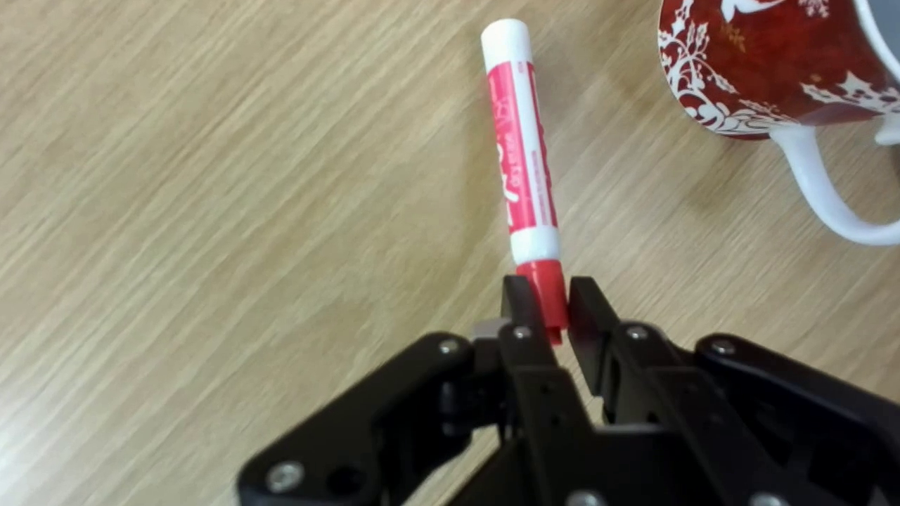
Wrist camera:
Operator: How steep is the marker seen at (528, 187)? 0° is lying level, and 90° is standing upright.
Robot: 22 deg
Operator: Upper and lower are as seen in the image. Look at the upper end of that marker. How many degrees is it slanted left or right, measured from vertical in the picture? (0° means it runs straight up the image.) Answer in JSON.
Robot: {"direction": "left", "degrees": 9}
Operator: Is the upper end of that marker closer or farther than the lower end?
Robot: farther
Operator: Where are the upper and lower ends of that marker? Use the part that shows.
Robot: (500, 19) and (554, 344)
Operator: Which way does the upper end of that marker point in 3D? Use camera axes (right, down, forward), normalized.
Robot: (-0.12, -0.96, 0.26)
